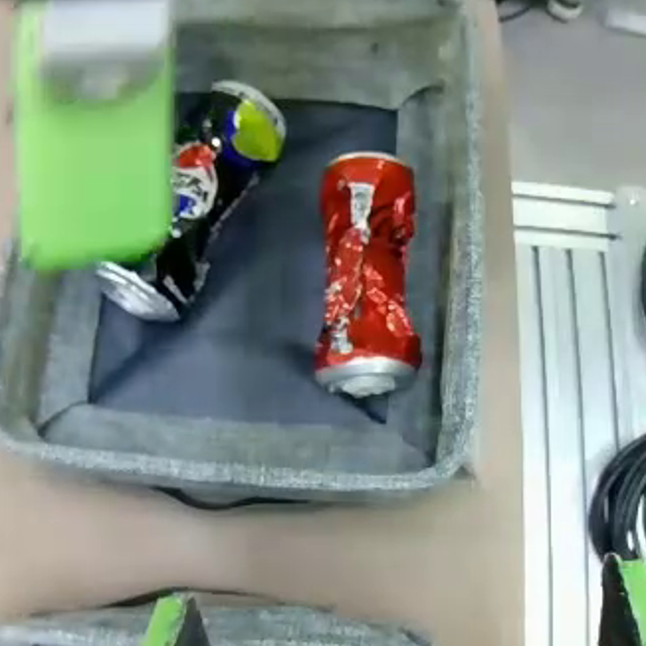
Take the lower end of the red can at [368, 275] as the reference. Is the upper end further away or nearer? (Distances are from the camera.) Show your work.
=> Ends: upper [370, 153]; lower [367, 397]
Axis, lower to upper (right, down, forward): [0.03, -0.93, 0.35]
Result: Further away.
